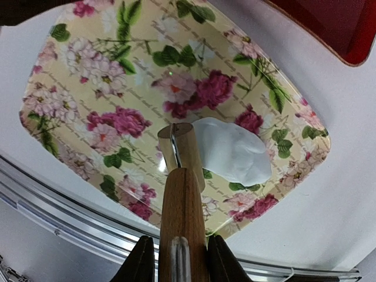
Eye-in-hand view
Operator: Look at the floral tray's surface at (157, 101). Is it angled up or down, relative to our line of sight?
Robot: Down.
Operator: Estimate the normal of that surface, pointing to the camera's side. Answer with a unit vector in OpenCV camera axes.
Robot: [-0.03, 0.40, -0.92]
